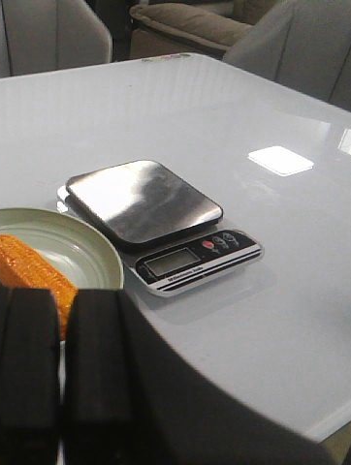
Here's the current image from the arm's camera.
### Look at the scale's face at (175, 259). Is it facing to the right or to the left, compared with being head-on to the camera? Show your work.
Normal (right, down, forward): (0.24, -0.73, -0.64)
Result: Right

